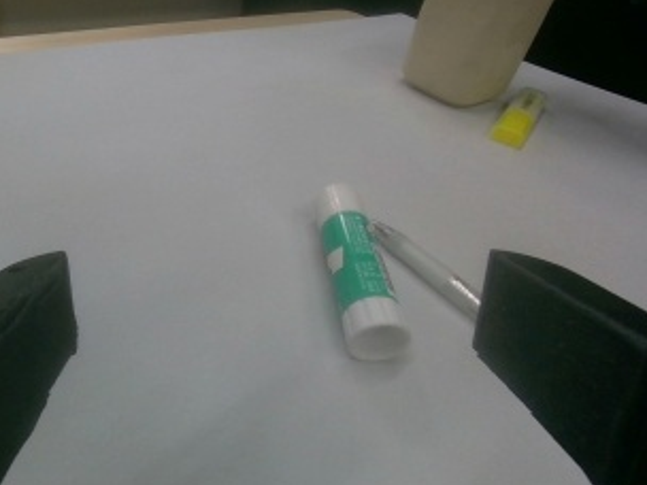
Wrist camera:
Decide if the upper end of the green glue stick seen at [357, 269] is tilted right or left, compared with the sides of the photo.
Left
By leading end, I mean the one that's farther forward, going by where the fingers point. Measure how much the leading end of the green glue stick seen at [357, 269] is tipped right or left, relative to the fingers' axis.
1° left
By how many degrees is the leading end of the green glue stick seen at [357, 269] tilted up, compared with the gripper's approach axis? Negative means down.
25
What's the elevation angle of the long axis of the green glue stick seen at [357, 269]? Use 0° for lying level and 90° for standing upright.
0°
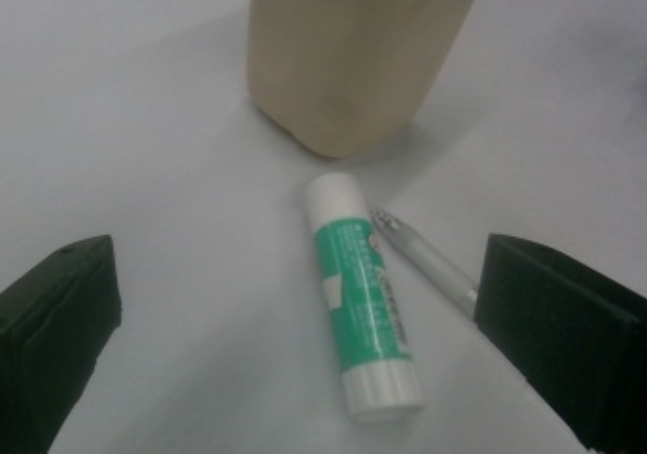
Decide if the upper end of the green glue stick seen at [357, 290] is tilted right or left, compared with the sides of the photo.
Left
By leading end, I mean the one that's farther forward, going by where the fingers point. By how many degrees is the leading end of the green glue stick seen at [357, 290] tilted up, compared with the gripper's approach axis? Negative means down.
37
